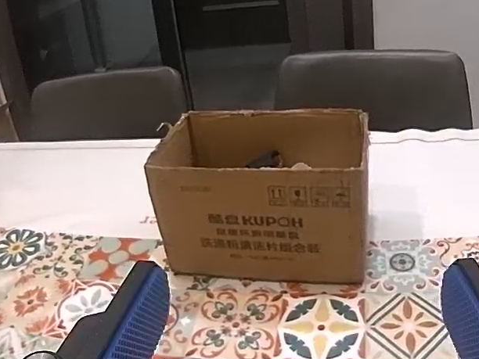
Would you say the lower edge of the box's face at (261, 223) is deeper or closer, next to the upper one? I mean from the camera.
deeper
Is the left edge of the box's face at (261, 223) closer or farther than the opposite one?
farther
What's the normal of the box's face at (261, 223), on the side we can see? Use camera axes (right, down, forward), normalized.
[-0.26, 0.53, -0.81]
